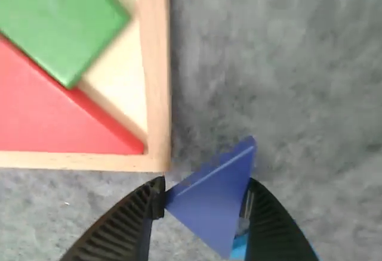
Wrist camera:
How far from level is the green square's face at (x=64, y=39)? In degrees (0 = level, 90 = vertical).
1°
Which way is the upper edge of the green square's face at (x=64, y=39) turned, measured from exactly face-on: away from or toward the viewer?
toward the viewer
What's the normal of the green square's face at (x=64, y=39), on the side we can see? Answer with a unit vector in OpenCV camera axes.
(-0.04, 0.45, -0.89)
